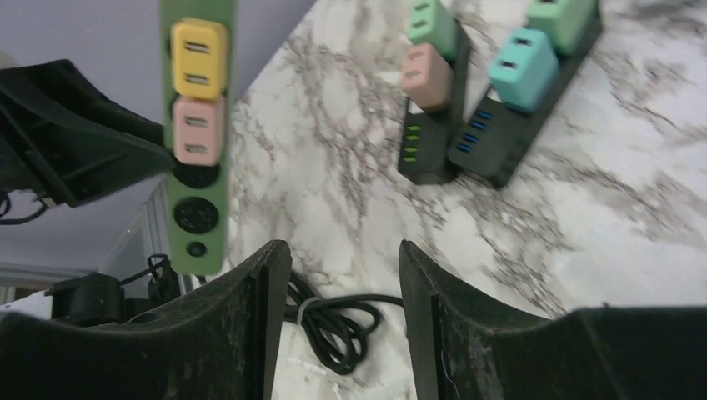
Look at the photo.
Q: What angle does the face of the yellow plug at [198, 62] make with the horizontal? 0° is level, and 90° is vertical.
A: 66°
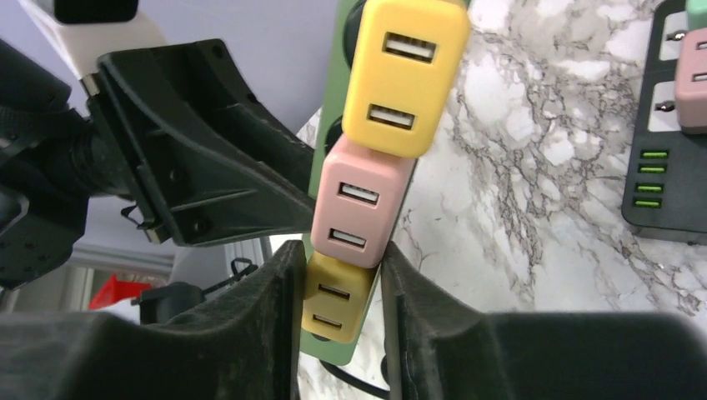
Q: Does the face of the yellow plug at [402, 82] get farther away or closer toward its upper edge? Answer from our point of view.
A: Closer
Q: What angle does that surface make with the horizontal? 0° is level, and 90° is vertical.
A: 53°
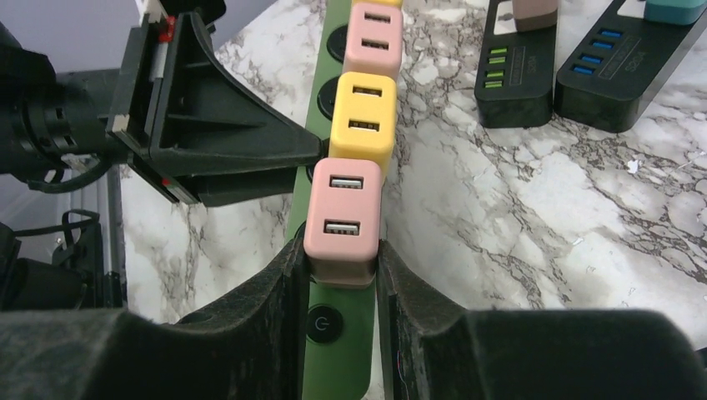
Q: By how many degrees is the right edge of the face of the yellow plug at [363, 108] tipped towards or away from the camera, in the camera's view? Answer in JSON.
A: {"direction": "away", "degrees": 5}
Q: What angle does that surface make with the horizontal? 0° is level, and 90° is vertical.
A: 28°
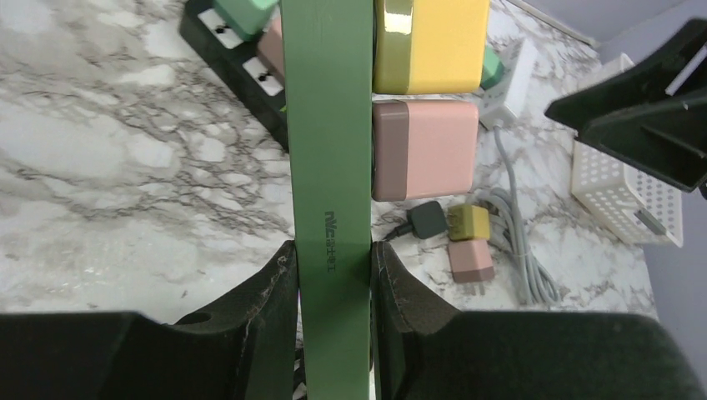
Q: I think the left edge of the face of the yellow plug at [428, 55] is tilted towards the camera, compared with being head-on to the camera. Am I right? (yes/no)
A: Yes
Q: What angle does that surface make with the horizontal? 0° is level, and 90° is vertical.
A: 36°
